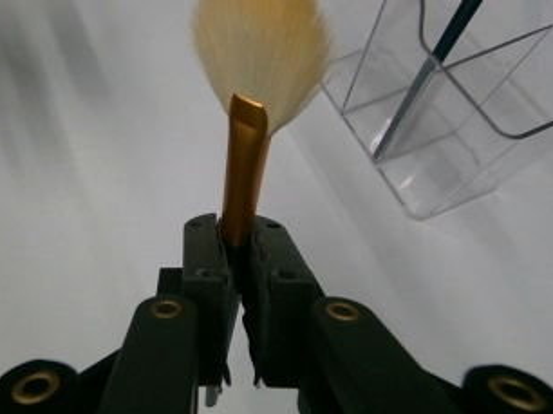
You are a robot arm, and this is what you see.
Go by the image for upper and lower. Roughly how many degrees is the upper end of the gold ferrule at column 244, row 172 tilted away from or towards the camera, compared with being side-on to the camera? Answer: Towards by 23 degrees.
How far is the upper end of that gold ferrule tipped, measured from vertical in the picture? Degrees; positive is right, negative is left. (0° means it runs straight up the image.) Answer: 6
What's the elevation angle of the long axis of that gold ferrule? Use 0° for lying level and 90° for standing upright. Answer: 51 degrees.
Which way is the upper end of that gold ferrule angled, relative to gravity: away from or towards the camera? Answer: Away.
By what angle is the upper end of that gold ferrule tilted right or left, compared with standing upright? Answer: Right by 5 degrees.
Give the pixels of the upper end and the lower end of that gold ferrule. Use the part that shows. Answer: column 251, row 95 and column 237, row 246
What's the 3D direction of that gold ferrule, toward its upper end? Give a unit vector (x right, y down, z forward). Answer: [0.12, -0.88, -0.45]
